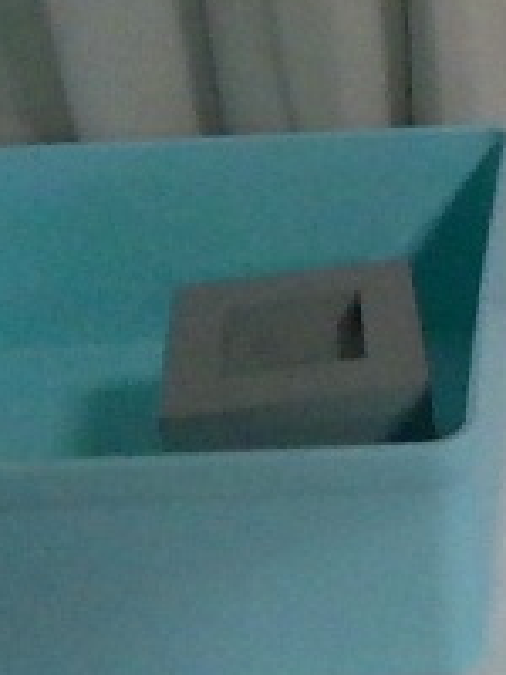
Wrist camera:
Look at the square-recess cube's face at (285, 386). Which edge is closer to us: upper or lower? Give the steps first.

Normal (right, down, forward): (-0.13, -0.84, -0.52)
Result: lower

